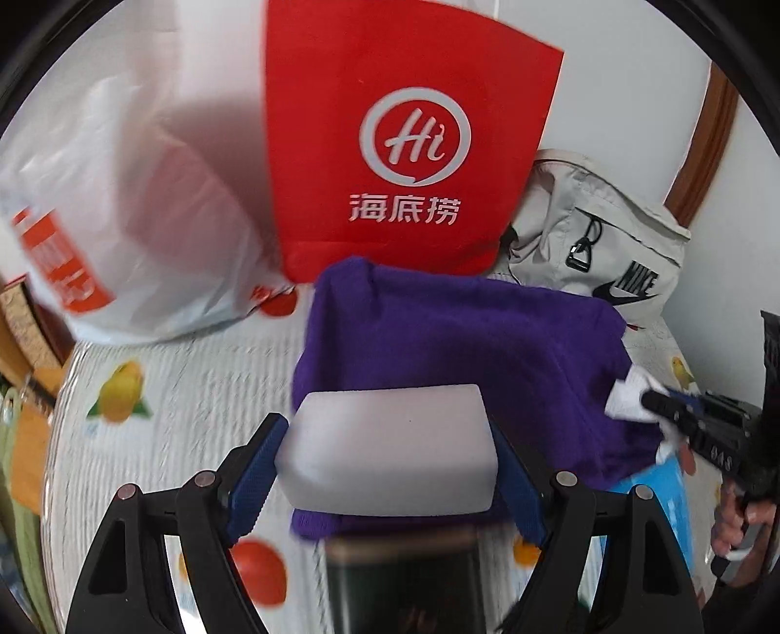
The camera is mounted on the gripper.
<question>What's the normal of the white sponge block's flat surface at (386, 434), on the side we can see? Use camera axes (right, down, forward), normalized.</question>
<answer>[-0.04, -0.87, -0.49]</answer>
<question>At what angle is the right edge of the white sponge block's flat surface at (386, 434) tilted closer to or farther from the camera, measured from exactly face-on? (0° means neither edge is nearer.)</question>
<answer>4 deg closer</answer>
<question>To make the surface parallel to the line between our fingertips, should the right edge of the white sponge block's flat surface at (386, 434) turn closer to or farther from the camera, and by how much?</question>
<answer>turn it 4 deg farther from the camera</answer>
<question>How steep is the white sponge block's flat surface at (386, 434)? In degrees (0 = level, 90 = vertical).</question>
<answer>24 deg</answer>
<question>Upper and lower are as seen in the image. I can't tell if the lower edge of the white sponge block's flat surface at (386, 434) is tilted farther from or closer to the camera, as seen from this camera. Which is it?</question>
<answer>closer</answer>
